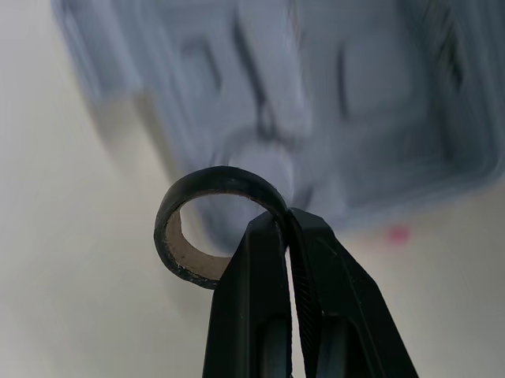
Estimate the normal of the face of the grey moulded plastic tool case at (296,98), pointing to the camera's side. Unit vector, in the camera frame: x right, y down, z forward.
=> x=-0.11, y=0.20, z=-0.97
